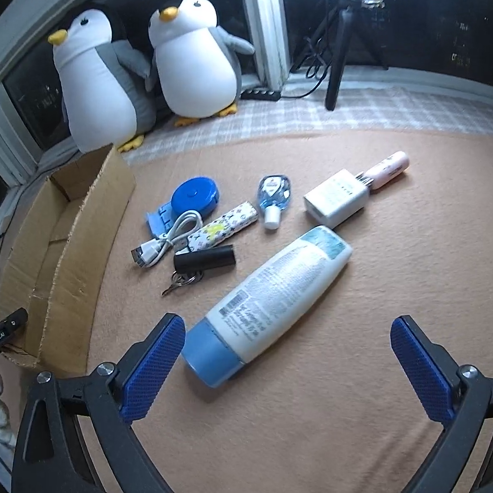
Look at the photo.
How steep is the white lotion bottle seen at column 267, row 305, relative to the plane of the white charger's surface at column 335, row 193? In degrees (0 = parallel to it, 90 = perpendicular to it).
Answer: 10°.
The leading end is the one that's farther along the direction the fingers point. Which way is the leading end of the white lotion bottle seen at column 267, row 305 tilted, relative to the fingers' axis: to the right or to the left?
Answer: Right.
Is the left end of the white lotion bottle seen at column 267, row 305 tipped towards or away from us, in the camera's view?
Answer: Towards.
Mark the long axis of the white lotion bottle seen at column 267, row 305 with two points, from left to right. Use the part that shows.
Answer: column 192, row 371 and column 341, row 236
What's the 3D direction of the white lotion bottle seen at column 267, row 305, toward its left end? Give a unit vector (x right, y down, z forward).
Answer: x=-0.76, y=0.61, z=-0.25
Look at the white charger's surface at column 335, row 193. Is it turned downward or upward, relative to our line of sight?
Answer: Up.
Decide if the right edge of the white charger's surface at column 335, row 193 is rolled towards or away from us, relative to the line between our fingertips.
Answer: Towards.
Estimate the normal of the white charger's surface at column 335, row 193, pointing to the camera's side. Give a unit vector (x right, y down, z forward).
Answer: x=-0.33, y=-0.47, z=-0.82
